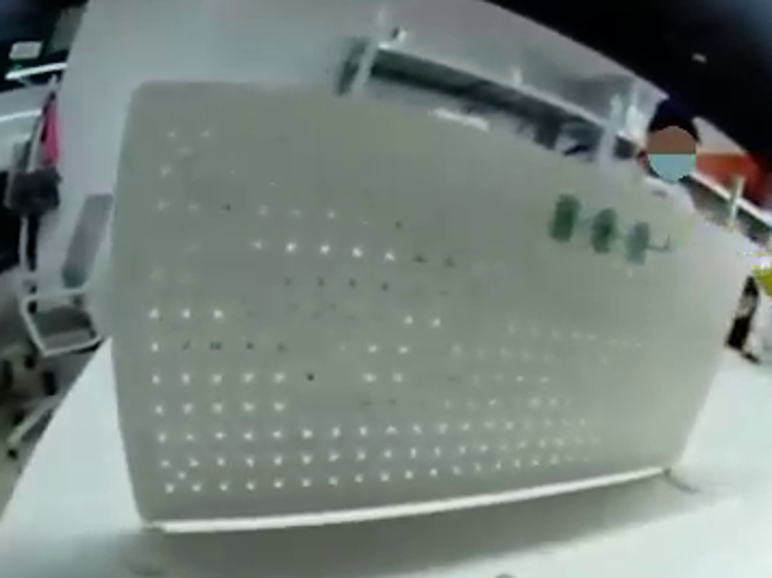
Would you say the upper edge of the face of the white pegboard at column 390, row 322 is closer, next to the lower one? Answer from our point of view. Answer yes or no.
yes
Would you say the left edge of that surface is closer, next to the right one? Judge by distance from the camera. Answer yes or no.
yes
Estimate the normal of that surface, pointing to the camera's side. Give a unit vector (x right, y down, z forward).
x=0.27, y=0.24, z=-0.93
